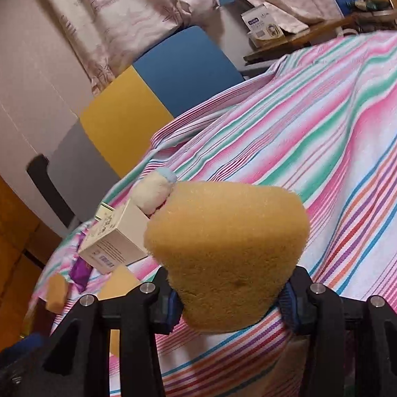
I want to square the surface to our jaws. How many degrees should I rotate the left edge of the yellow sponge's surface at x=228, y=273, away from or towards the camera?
turn it 5° away from the camera
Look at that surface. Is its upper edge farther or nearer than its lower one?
nearer
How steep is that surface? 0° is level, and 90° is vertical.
87°
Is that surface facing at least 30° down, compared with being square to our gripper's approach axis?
nope
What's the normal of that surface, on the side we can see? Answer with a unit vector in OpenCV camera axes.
(-0.04, 0.56, -0.83)
